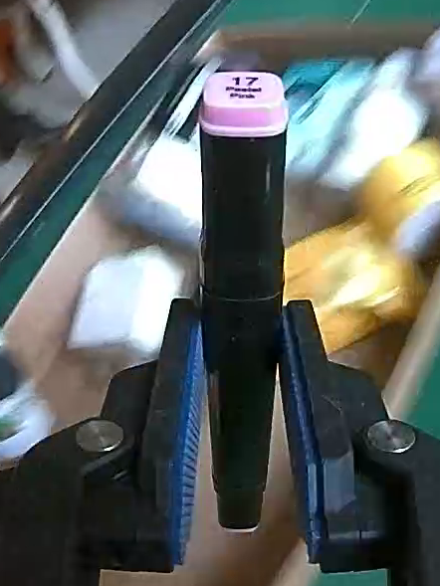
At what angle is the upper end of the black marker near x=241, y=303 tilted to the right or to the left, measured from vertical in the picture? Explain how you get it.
Ends: upper x=242, y=72; lower x=238, y=531
Result: 0 degrees.
